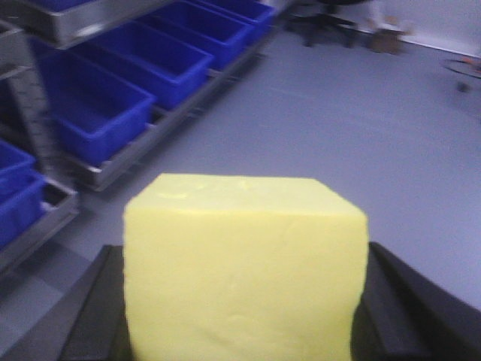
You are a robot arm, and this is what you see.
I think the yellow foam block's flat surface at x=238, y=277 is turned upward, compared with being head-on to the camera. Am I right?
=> Nope
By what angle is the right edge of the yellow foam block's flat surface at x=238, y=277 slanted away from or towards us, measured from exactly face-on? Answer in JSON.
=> {"direction": "away", "degrees": 3}
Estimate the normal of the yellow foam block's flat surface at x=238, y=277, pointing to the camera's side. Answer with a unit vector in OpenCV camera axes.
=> x=0.06, y=0.18, z=-0.98
